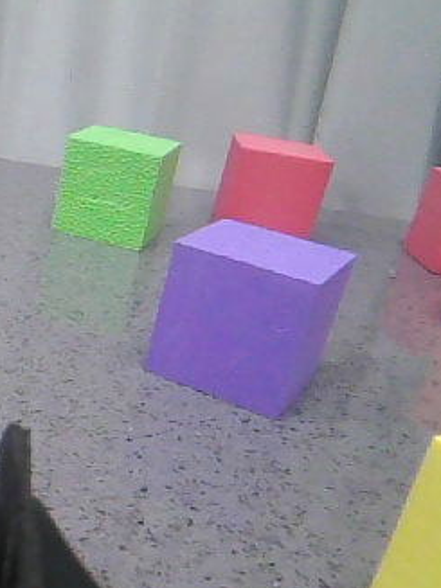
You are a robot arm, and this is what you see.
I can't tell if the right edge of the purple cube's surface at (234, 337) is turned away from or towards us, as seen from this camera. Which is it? towards us
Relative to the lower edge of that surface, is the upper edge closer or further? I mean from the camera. closer
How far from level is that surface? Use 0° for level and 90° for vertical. 90 degrees
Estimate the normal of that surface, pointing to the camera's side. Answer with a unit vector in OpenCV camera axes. [-0.34, 0.23, -0.91]
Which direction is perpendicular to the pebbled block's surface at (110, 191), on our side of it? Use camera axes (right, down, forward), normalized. [-0.18, 0.28, -0.94]
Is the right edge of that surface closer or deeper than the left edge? closer
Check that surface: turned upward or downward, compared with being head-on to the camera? downward
